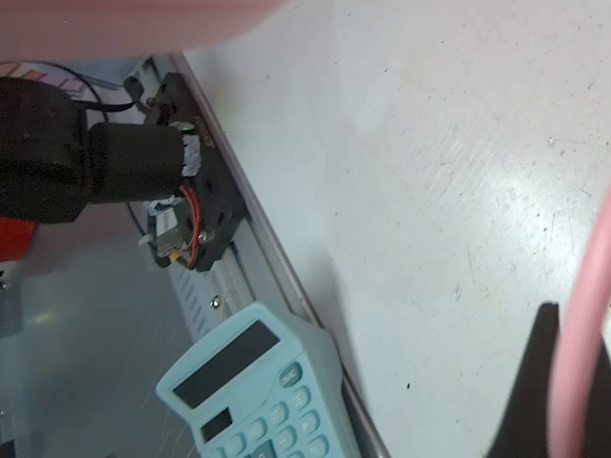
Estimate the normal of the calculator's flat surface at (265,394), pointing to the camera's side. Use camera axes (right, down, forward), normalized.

[-0.76, 0.20, -0.62]

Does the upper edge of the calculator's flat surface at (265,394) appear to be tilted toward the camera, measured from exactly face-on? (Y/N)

Y

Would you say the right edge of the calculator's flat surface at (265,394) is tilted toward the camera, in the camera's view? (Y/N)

Y

